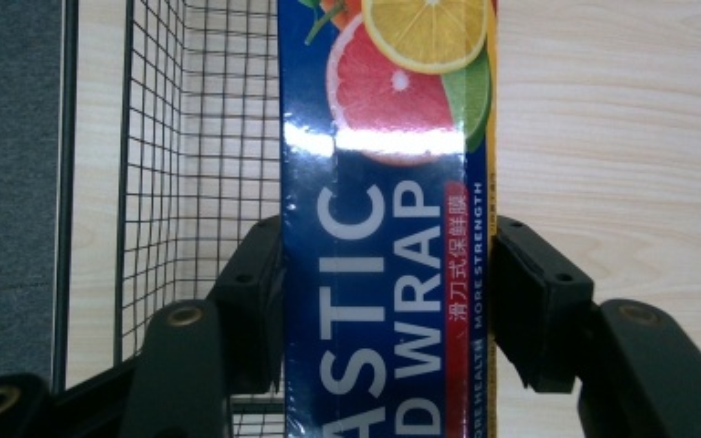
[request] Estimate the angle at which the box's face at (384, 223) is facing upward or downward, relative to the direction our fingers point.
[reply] 19° up
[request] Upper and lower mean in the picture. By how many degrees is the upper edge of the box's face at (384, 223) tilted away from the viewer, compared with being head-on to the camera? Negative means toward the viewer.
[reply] 1
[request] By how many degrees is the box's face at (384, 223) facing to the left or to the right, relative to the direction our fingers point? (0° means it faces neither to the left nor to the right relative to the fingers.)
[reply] 0°
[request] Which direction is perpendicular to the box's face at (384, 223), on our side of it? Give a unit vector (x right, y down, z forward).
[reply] [0.01, -0.02, -1.00]
